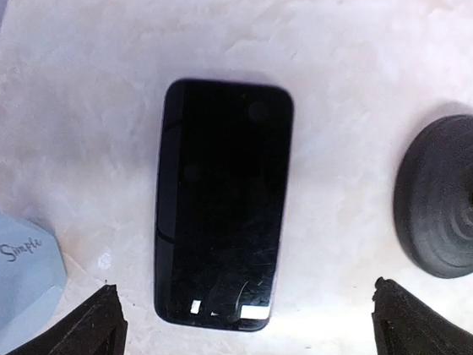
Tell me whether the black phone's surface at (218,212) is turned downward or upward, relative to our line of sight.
downward
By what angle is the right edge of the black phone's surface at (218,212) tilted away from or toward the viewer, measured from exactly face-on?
toward the viewer by 4°
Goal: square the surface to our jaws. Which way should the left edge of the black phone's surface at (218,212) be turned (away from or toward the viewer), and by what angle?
turn it away from the viewer by 1°
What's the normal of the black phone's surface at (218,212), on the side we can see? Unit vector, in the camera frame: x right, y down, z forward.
[-0.01, 0.08, -1.00]
